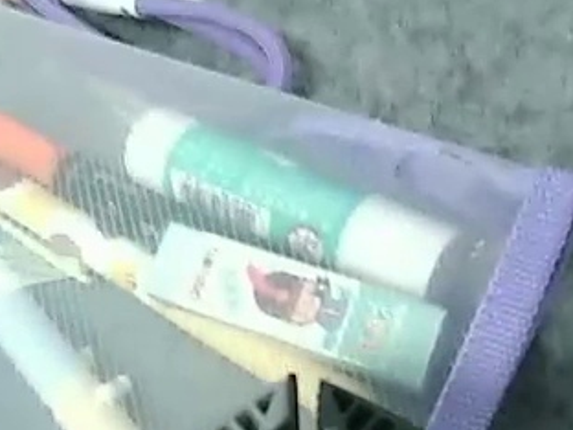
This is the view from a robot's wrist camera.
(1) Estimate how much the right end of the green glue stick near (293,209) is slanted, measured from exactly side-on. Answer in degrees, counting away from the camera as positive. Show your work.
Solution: Ends: right (454,275); left (125,141)
Axis, left to right (right, down, forward): [0.81, 0.33, -0.49]
Result: -31
